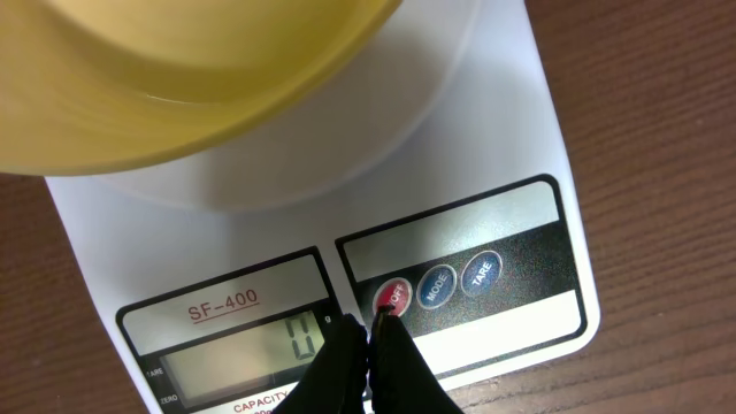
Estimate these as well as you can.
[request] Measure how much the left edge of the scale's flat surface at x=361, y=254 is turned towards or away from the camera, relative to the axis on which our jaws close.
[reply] 1 deg towards the camera
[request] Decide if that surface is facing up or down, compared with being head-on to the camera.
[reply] down
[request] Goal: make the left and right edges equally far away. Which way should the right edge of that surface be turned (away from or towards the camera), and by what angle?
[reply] 0 deg
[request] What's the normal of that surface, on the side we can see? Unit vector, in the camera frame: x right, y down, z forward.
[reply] [0.01, 0.18, -0.98]
